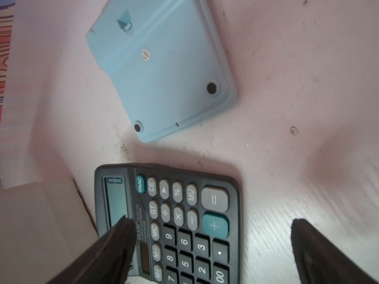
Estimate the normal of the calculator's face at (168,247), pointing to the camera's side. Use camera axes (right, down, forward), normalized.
(-0.50, 0.19, -0.85)
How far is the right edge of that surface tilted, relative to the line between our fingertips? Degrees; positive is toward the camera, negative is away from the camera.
21
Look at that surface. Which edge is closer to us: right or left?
the right edge
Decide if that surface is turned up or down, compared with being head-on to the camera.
down
